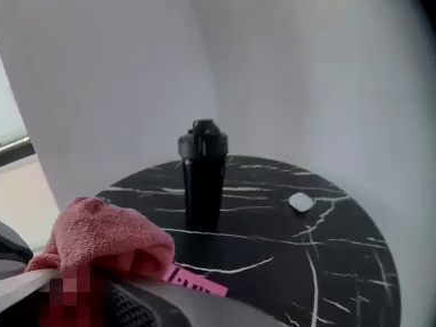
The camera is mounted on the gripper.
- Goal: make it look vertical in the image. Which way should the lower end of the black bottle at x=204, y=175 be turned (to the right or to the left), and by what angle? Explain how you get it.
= Ends: lower x=202, y=230; upper x=201, y=120
Result: turn it left by 1 degree
